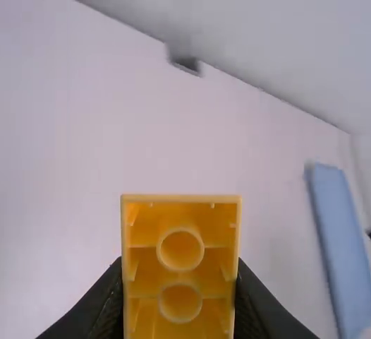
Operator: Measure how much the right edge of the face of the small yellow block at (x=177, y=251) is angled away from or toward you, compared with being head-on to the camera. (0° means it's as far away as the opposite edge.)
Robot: 0 degrees.
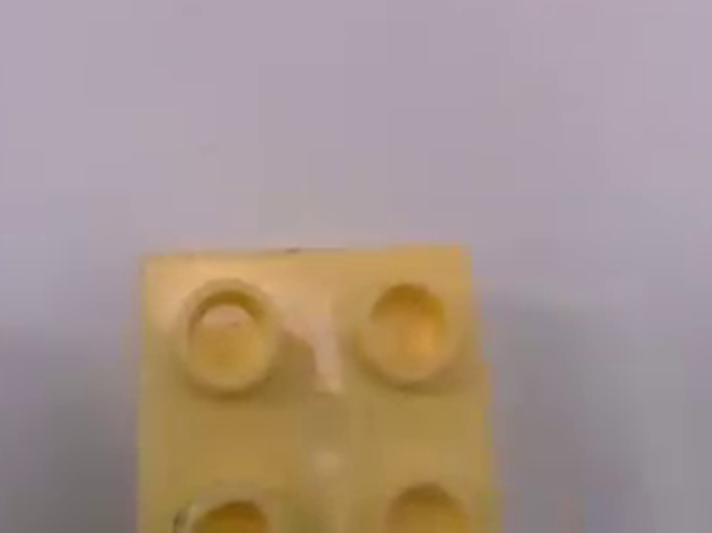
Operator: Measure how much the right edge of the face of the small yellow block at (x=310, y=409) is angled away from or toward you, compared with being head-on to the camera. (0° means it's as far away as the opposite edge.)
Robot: Away from me by 8 degrees.
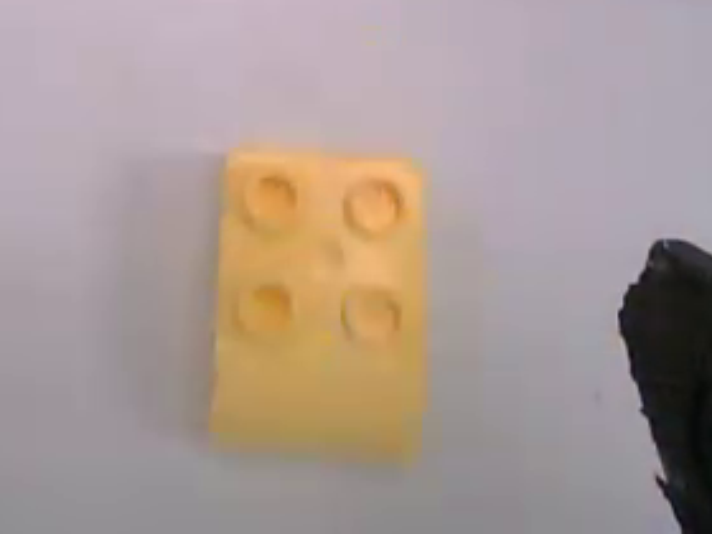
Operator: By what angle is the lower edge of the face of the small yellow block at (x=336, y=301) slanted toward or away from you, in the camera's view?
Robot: Away from me by 6 degrees.
